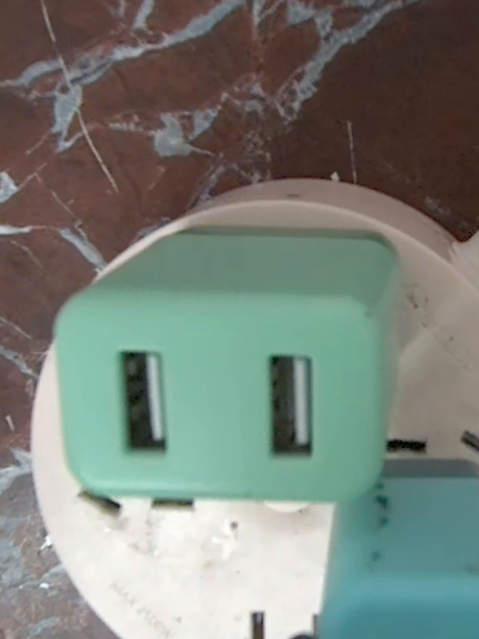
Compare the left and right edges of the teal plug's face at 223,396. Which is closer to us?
right
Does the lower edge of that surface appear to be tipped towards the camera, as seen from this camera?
no
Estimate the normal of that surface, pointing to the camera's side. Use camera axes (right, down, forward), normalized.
(-0.25, 0.29, -0.92)
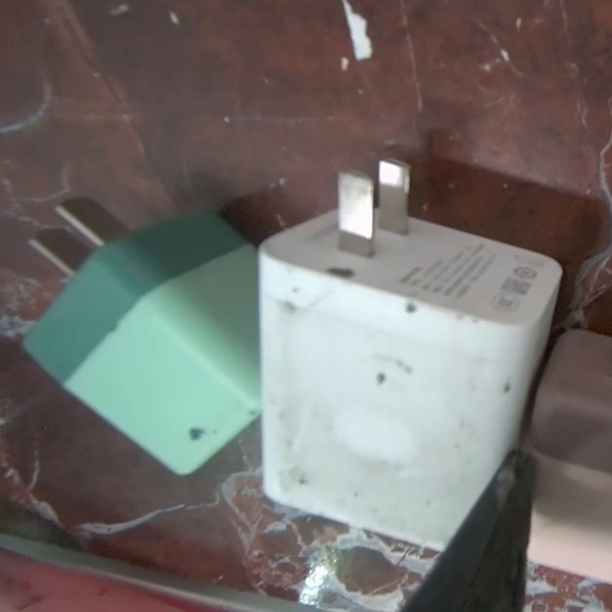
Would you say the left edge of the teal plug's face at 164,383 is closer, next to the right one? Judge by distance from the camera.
no
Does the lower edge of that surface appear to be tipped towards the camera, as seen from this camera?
no
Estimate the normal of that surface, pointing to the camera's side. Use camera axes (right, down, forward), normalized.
(-0.57, 0.46, -0.68)
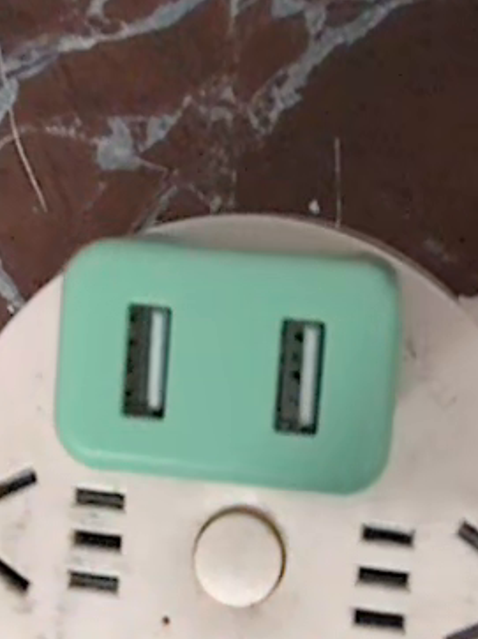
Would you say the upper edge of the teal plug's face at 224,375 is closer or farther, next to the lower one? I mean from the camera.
closer
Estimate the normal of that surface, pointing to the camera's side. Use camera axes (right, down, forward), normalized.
(-0.13, 0.11, -0.99)
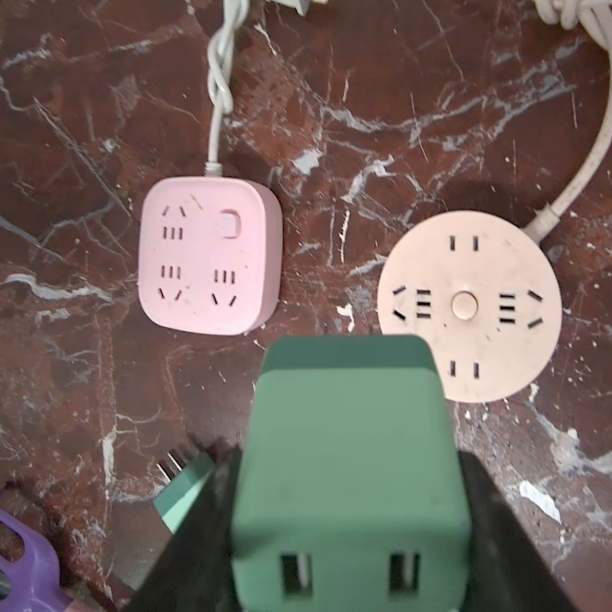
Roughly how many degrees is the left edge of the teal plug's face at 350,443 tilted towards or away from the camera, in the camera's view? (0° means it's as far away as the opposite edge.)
1° away
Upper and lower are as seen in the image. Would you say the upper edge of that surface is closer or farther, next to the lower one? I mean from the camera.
farther
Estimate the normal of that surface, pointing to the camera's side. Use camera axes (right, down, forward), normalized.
(-0.07, -0.79, -0.61)
